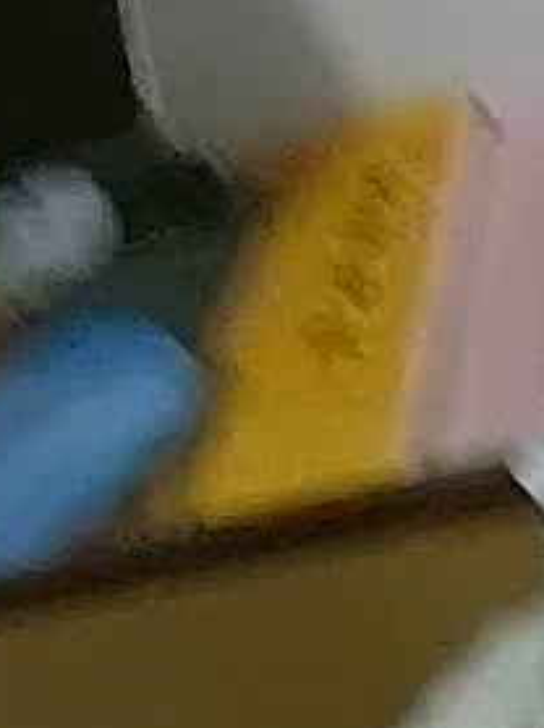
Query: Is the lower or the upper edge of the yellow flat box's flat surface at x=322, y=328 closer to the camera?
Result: Lower
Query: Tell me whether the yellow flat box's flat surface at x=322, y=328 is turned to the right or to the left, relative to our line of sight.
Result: Left
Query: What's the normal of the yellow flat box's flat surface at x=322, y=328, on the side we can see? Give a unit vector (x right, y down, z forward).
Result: [-0.39, -0.78, -0.49]
